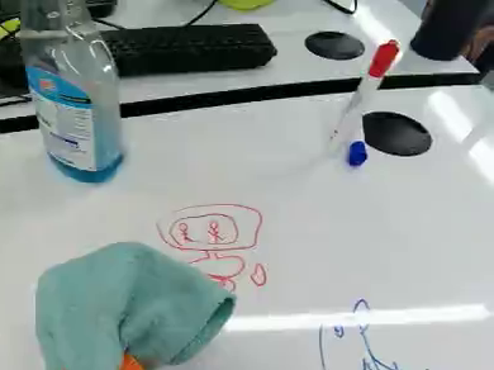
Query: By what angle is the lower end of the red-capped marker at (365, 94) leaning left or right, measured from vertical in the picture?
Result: Left by 28 degrees
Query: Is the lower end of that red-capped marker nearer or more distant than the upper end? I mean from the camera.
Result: More distant
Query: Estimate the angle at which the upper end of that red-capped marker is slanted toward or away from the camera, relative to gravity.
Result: Toward by 1 degree
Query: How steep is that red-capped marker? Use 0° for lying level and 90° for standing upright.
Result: 87 degrees
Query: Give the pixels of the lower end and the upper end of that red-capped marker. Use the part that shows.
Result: (338, 141) and (393, 40)
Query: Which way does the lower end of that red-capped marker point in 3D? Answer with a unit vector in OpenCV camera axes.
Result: x=-0.19, y=0.74, z=0.64
